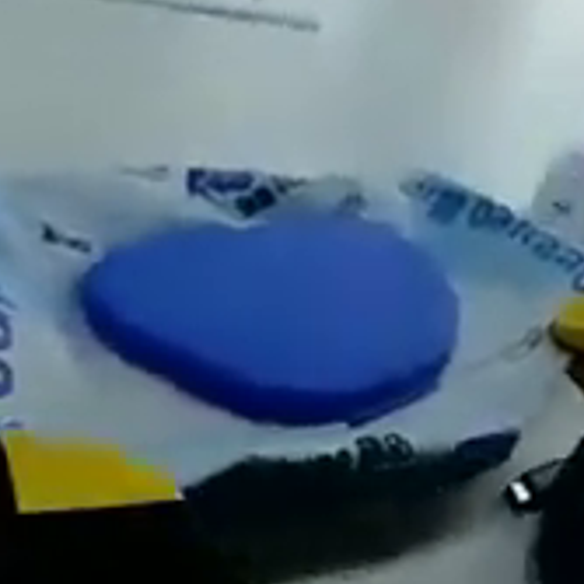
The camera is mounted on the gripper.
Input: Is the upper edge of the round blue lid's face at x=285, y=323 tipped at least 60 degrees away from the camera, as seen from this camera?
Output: no
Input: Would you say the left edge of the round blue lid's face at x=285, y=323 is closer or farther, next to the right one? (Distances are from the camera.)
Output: closer
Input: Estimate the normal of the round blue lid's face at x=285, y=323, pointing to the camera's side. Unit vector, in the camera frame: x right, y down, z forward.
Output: (0.35, -0.71, -0.61)
